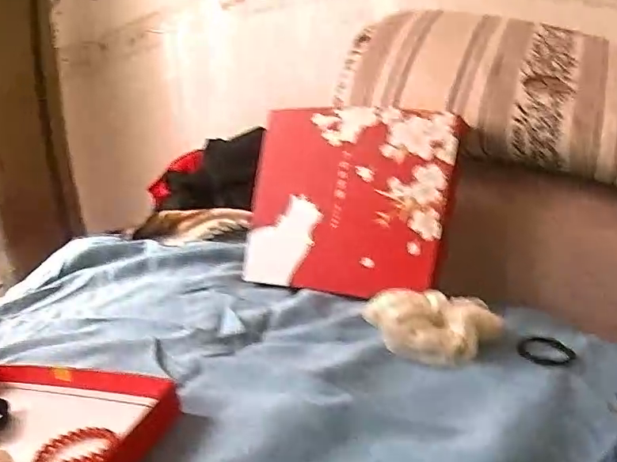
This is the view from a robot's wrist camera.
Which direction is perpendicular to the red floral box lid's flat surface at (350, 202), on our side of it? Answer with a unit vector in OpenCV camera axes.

x=-0.46, y=-0.11, z=-0.88

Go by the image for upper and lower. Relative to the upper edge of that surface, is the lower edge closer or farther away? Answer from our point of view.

closer

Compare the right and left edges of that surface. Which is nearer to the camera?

the right edge

